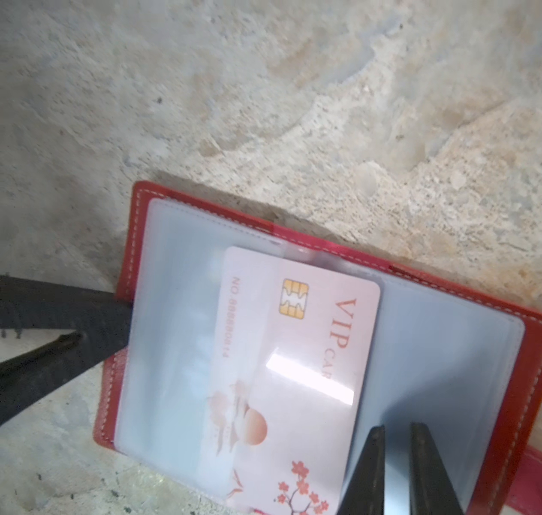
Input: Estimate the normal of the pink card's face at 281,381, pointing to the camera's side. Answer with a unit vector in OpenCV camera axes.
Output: (-0.56, 0.02, -0.83)
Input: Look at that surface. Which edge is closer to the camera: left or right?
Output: the right edge
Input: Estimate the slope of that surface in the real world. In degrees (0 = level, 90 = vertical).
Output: 1 degree
